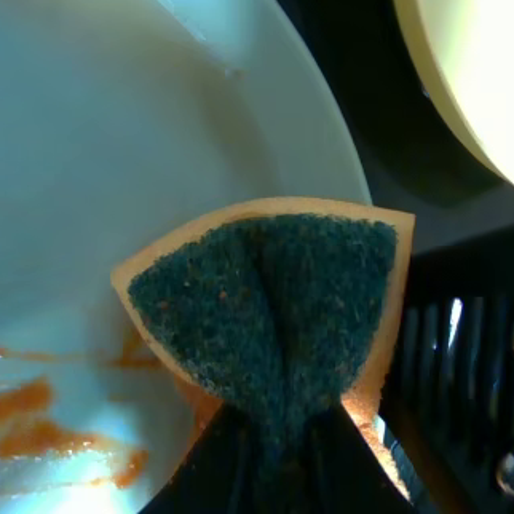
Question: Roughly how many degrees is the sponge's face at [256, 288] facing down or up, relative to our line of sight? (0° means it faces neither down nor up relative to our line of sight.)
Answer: 15° up.

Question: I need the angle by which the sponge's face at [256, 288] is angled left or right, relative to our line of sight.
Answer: 3° right.

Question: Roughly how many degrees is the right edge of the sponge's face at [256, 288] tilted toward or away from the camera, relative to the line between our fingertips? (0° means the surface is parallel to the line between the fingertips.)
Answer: 5° away.

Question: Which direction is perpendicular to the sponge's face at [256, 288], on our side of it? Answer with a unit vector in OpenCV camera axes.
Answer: x=0.05, y=-0.31, z=-0.95

